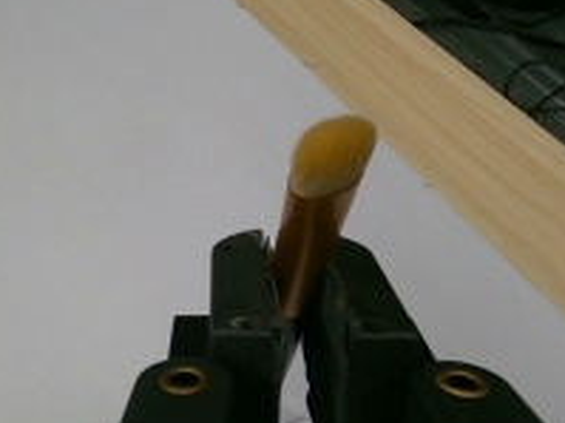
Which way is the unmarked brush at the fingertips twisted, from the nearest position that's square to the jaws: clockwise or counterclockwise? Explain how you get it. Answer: Ends: lower (282,317); upper (350,114)
Axis, upper to lower (right, down, forward): [-0.20, 0.71, 0.67]
Fingers: [-0.10, -0.26, 0.96]
Result: clockwise
